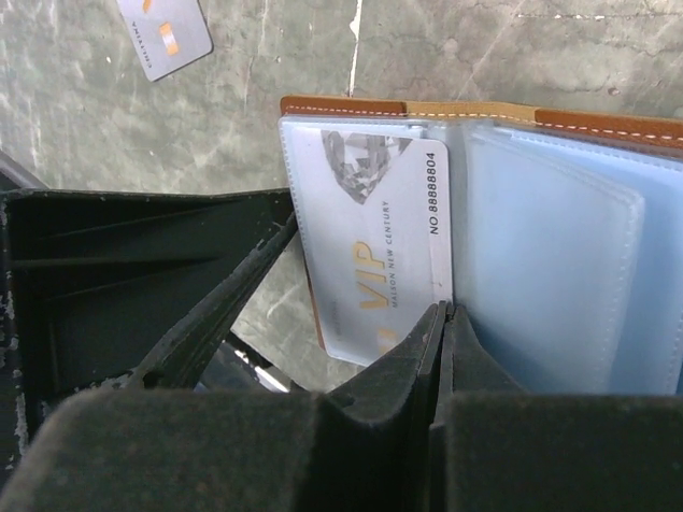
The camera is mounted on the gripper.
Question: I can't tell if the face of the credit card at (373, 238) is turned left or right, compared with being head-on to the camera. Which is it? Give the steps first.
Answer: Normal (right, down, forward): [-0.63, 0.45, -0.63]
Result: Left.

